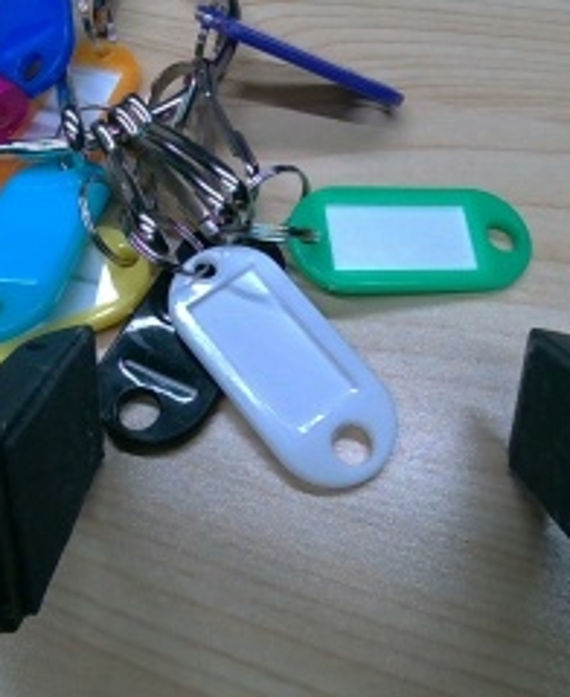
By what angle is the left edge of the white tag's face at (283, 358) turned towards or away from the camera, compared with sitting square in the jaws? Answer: 3° towards
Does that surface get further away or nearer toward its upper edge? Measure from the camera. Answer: further away
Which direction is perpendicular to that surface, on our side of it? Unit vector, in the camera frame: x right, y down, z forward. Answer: [0.10, -0.35, -0.93]
